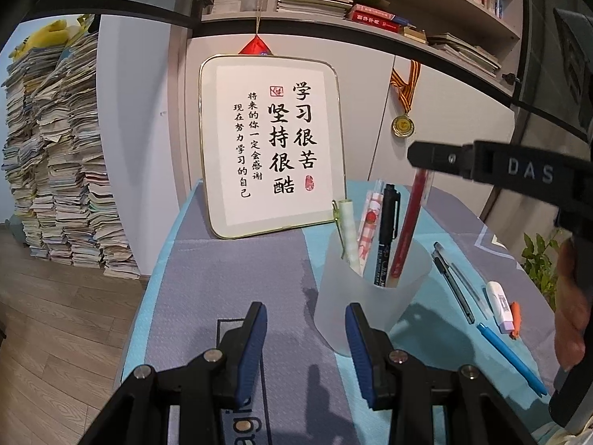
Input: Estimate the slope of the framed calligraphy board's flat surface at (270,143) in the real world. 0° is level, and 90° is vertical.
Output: 64°
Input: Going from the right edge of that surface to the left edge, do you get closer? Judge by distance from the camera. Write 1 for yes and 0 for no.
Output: 1
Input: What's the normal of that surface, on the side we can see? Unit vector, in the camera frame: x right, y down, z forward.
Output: x=0.38, y=0.14, z=-0.91
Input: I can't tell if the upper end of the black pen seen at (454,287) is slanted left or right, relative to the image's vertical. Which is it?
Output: Left
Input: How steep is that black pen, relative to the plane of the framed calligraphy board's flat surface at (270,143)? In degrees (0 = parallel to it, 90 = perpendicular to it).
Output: 58°
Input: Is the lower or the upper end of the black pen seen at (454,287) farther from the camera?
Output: Upper
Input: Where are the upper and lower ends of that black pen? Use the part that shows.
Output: (433,252) and (473,323)
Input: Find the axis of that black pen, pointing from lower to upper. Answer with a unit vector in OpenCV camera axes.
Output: x=-0.06, y=-0.58, z=0.82
